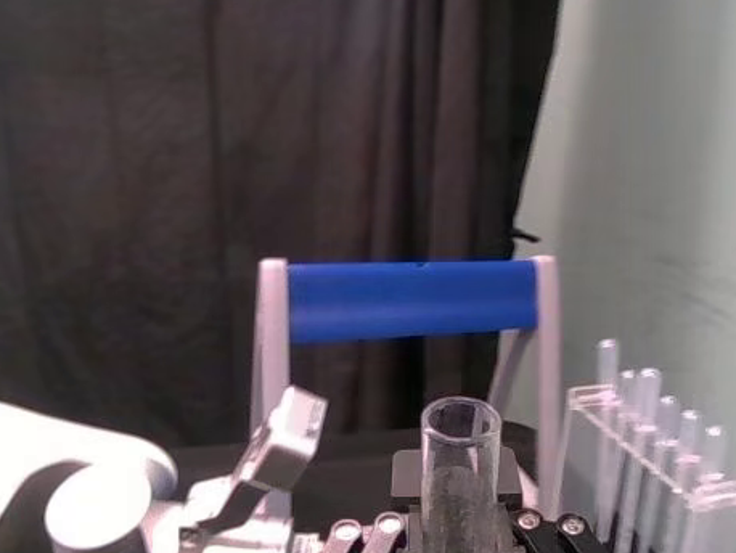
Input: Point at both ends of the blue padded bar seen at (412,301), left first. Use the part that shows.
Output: (289,308) and (535,293)
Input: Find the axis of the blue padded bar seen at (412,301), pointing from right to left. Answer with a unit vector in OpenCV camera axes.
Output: (-0.96, 0.04, -0.27)
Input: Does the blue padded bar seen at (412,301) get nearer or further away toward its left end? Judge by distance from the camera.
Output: Nearer.
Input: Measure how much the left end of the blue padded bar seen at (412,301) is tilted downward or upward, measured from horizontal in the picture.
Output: 3 degrees down.
